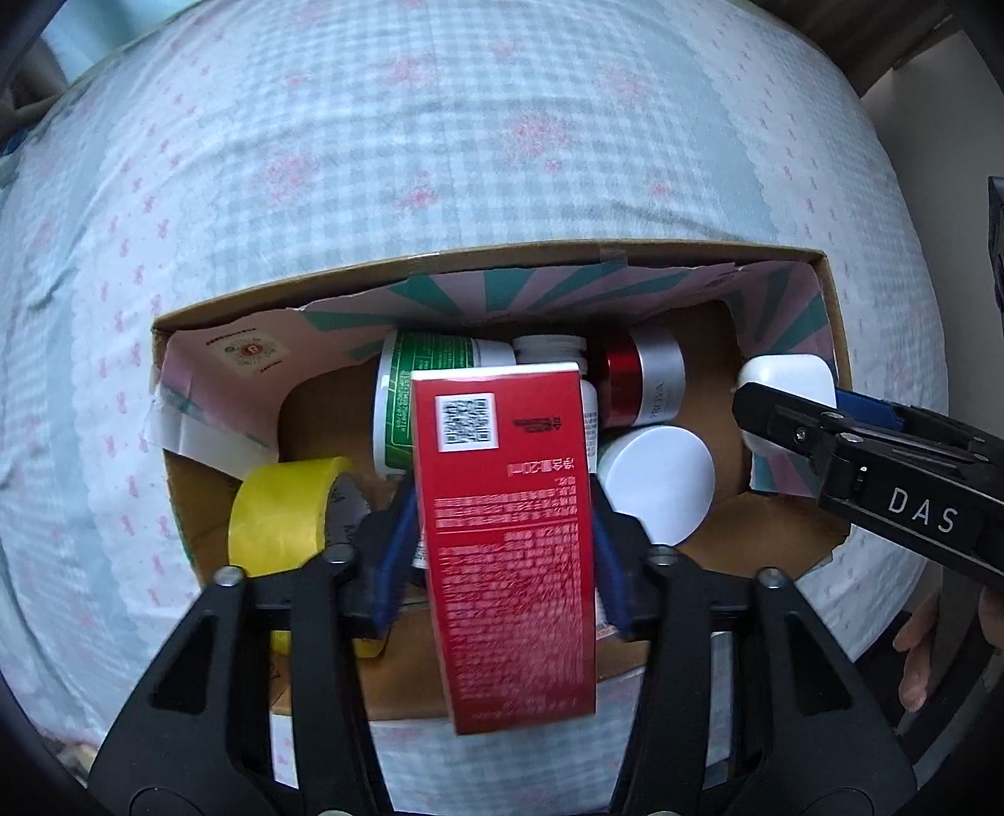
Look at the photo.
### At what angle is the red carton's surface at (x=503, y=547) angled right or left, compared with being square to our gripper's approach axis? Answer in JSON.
{"direction": "right", "degrees": 4}

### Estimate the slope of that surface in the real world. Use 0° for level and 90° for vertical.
8°

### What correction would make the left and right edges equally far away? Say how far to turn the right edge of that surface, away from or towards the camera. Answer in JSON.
{"turn": "towards", "degrees": 4}

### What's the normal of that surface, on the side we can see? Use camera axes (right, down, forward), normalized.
(0.07, -0.08, -0.99)

